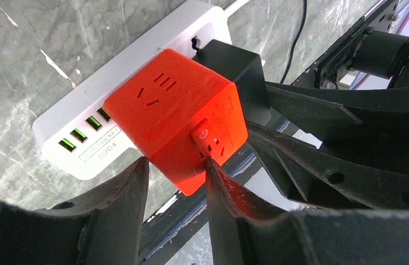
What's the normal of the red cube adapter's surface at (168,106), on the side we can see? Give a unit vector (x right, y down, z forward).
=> (-0.26, -0.51, -0.82)
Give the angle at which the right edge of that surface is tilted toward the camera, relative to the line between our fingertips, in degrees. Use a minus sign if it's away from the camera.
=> 19
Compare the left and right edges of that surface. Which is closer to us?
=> right
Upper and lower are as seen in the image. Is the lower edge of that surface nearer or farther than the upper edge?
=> nearer
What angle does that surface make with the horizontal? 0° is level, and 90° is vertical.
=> 84 degrees
